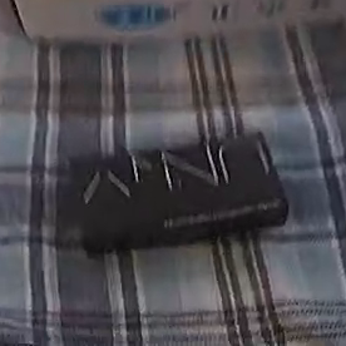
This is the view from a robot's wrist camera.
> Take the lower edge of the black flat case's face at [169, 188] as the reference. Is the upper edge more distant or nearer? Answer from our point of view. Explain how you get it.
Normal (right, down, forward): [-0.03, -0.45, -0.89]
Result: more distant
